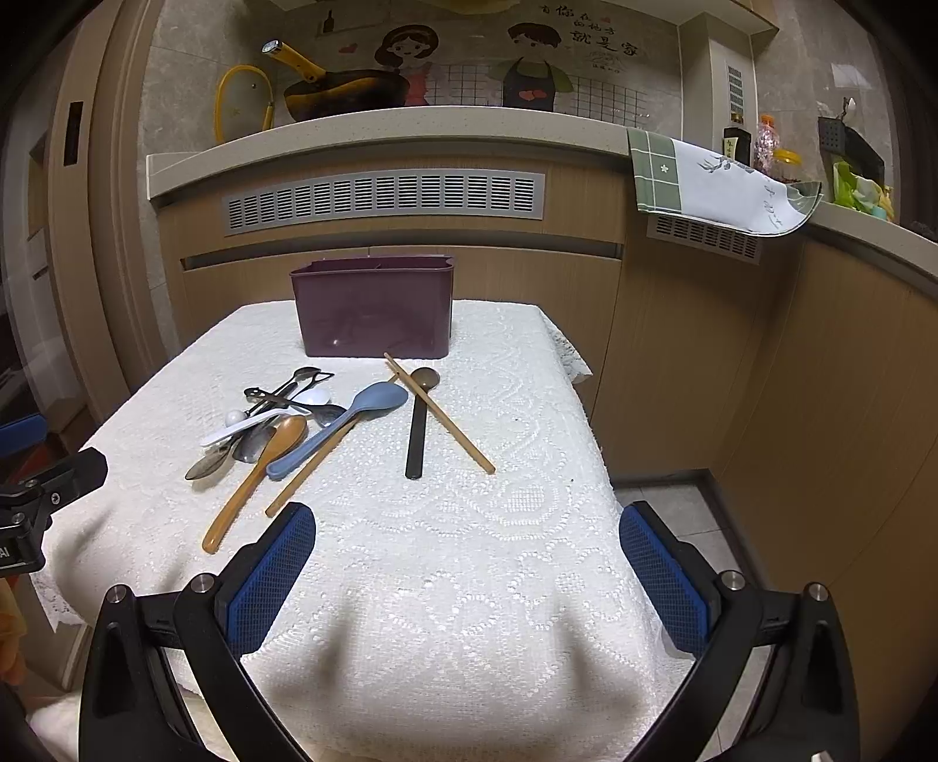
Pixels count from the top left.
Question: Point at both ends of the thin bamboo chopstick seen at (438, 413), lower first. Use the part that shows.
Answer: (494, 473) and (384, 353)

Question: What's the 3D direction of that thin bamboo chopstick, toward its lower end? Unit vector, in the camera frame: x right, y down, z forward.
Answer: x=0.54, y=0.47, z=-0.70

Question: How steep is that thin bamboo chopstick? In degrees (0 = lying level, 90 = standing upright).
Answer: 2 degrees

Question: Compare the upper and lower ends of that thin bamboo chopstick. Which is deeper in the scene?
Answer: Upper

